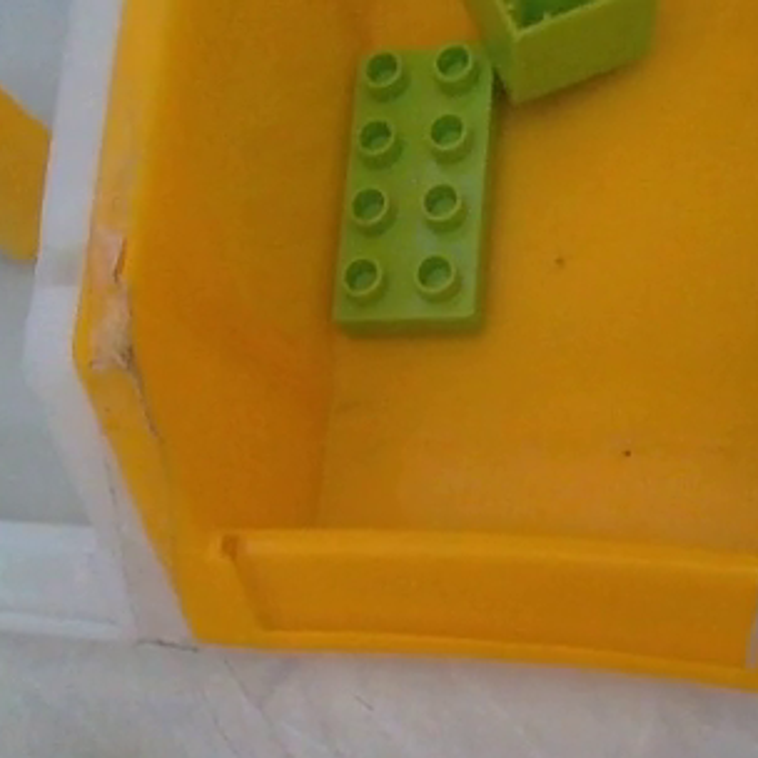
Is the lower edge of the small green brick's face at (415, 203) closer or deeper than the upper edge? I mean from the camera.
closer
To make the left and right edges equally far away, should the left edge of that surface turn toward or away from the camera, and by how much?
turn it 16° toward the camera
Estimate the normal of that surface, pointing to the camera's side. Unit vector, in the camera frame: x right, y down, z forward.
(-0.28, -0.34, -0.90)
